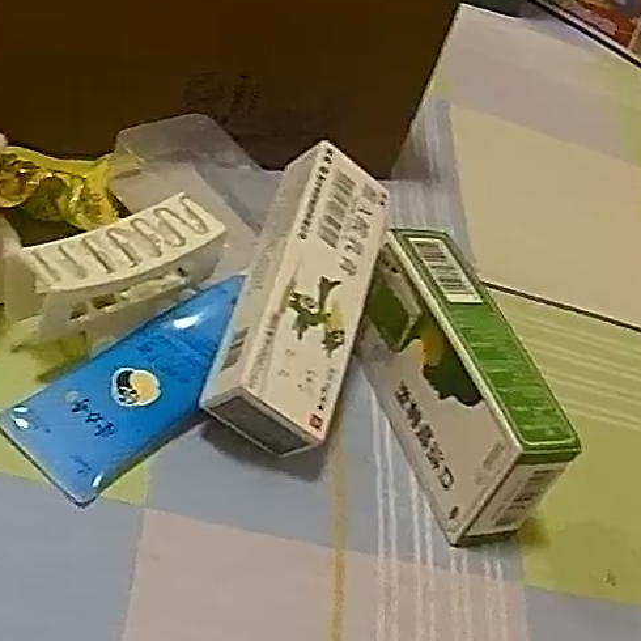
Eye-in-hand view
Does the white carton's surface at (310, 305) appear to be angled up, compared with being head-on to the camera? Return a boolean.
true
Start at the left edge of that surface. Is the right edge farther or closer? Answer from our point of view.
farther
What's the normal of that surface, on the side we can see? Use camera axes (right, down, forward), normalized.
x=0.61, y=-0.33, z=-0.72
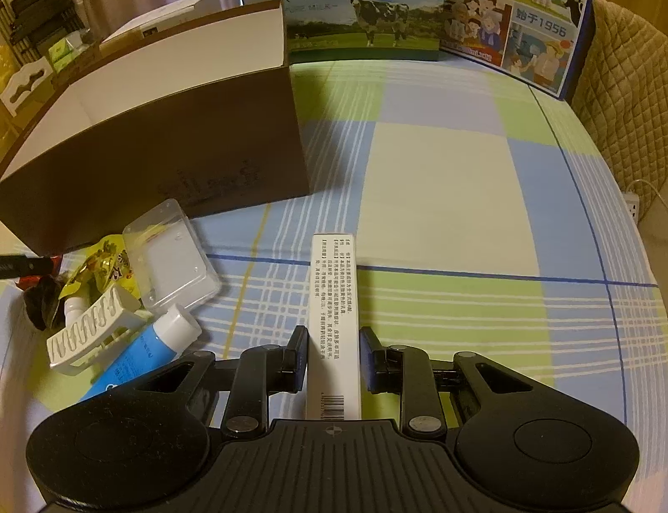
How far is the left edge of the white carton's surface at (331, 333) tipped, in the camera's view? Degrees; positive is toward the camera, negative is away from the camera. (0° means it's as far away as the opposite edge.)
-2
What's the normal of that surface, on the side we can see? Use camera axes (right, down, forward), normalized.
x=-0.03, y=-0.57, z=-0.82
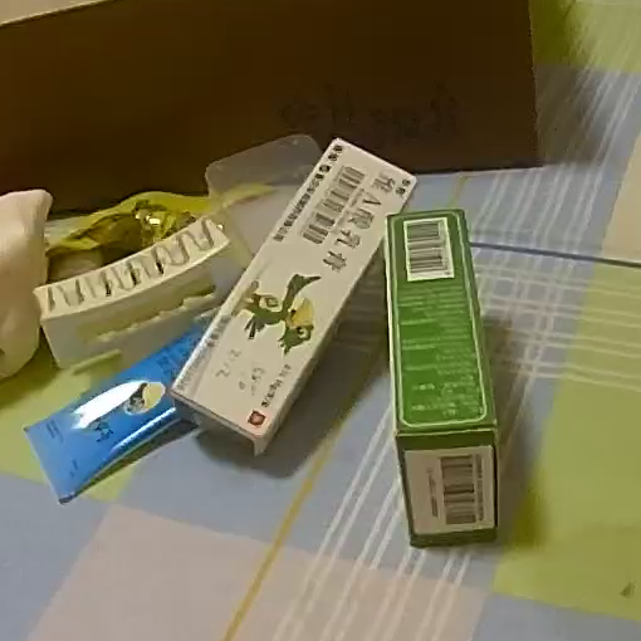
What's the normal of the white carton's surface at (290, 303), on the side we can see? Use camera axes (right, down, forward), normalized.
x=0.05, y=-0.40, z=-0.92
